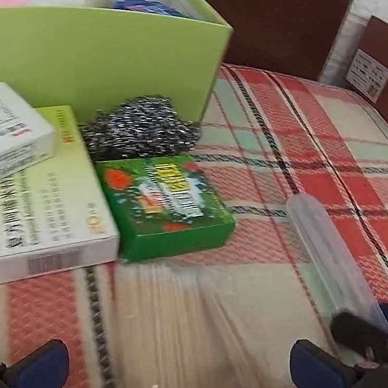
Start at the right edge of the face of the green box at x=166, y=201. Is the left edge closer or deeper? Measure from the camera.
Closer

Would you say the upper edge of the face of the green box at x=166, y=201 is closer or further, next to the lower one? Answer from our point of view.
Further

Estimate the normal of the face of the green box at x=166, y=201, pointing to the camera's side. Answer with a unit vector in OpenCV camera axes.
x=0.32, y=-0.73, z=-0.61

